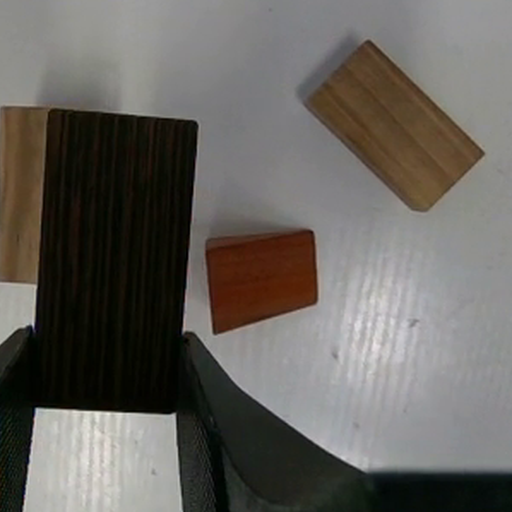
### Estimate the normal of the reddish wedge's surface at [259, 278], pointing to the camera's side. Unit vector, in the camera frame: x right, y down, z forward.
x=0.74, y=-0.01, z=-0.67

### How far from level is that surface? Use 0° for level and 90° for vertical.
44°

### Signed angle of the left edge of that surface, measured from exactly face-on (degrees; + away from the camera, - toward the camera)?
-48

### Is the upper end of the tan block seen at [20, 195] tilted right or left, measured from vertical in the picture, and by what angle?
4° right

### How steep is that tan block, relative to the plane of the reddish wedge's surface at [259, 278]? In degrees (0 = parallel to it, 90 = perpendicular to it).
9°

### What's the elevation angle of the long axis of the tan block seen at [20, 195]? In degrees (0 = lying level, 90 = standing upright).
0°

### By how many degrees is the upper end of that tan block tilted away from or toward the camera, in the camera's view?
2° toward

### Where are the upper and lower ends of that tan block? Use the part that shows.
[26, 105] and [15, 282]

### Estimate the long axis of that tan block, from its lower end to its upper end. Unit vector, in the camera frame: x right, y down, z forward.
x=0.10, y=-0.99, z=-0.09

